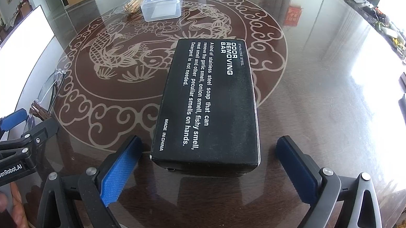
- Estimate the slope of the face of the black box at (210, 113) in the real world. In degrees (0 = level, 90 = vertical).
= 1°
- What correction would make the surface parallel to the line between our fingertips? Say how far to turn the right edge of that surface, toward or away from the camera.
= turn it away from the camera by 1°
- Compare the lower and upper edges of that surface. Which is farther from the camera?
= the upper edge
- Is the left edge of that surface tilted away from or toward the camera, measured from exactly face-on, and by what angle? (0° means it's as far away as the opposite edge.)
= 0°
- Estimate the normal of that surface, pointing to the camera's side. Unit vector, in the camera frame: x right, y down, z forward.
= (-0.03, -0.47, -0.88)
